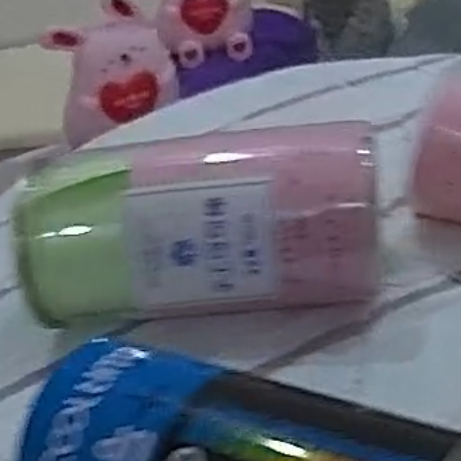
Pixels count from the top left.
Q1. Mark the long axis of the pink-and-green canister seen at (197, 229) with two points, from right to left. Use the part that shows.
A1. (383, 214) and (13, 252)

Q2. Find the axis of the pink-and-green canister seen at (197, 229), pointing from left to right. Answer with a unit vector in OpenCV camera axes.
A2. x=0.98, y=-0.08, z=-0.19

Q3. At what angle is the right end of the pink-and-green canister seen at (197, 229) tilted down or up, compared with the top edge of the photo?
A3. 6 degrees up.

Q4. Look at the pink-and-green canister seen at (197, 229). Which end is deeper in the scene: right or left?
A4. Left.

